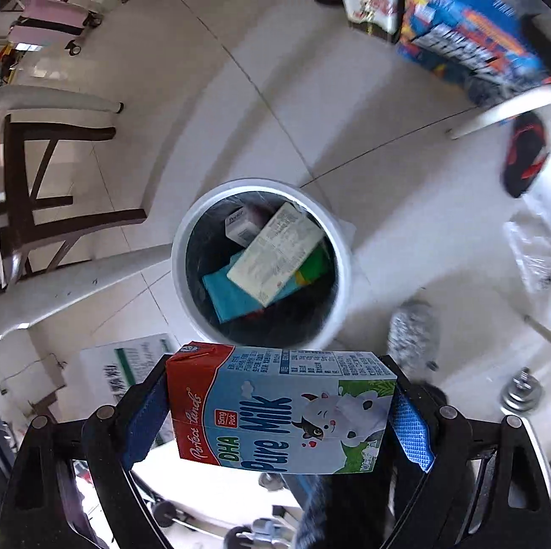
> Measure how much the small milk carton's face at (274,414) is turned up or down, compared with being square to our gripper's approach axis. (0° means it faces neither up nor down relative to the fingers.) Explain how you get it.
Normal (right, down, forward): [-0.06, -0.01, -1.00]
Fingers: [0.00, -0.21, 0.98]
Result: 13° up
